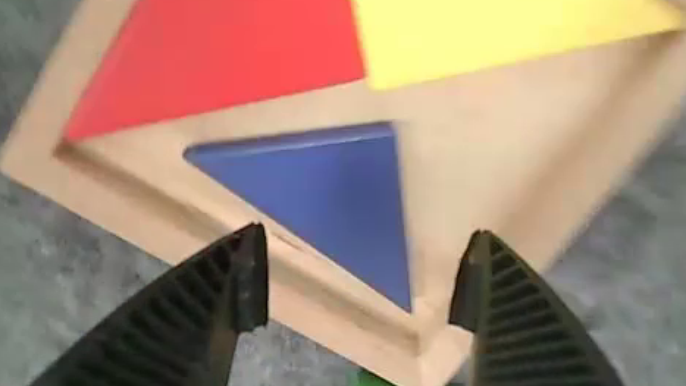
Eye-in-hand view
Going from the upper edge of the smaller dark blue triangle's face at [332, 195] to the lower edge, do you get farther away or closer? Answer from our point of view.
farther away
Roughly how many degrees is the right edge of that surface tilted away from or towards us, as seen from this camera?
away from us by 3 degrees
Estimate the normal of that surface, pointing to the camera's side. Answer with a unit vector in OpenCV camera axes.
(0.06, 0.43, -0.90)
